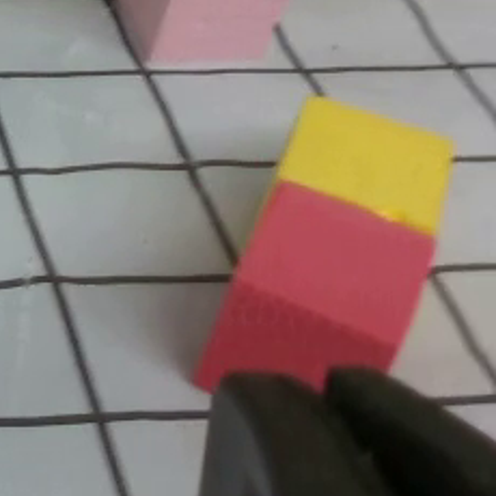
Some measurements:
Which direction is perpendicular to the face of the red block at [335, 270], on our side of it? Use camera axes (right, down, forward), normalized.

(0.27, -0.67, -0.70)

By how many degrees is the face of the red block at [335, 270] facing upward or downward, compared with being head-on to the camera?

43° up.

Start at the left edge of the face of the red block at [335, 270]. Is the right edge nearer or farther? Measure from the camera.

Farther.

